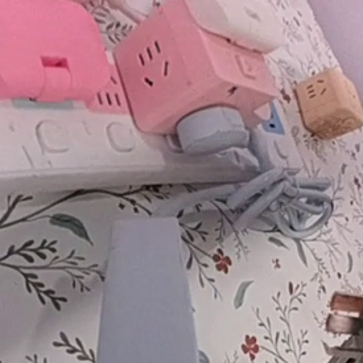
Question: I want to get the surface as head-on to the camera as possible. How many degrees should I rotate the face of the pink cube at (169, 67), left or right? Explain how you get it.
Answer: Normal (right, down, forward): (-0.62, 0.07, -0.78)
Result: turn it 40 deg right

